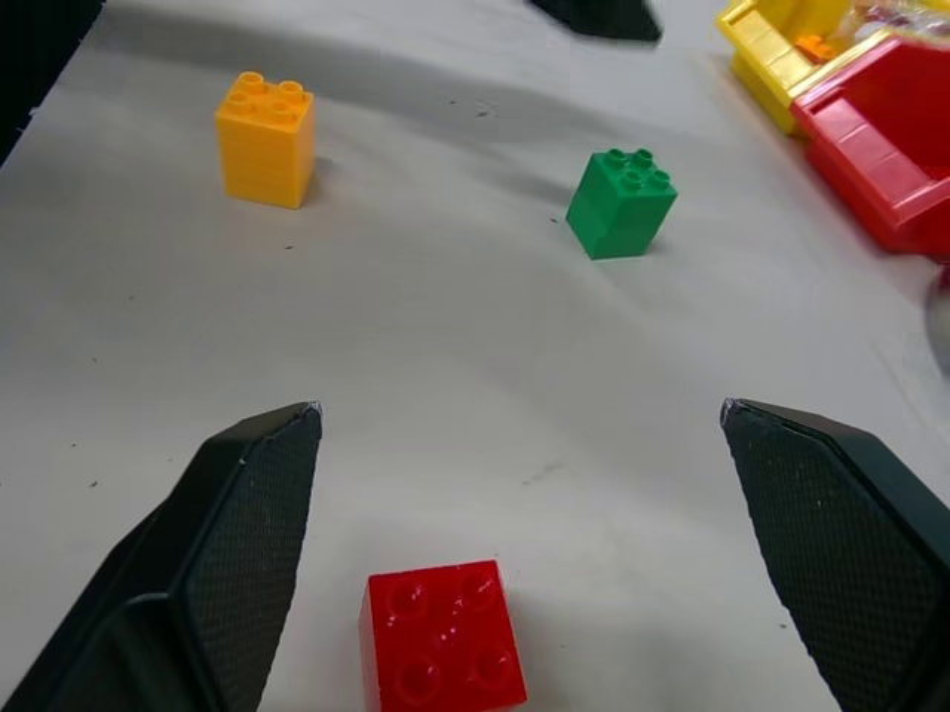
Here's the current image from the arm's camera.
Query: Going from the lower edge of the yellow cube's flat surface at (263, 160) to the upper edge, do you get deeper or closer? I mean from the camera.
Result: closer
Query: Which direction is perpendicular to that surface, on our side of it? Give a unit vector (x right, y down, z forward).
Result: (0.01, 0.77, -0.63)
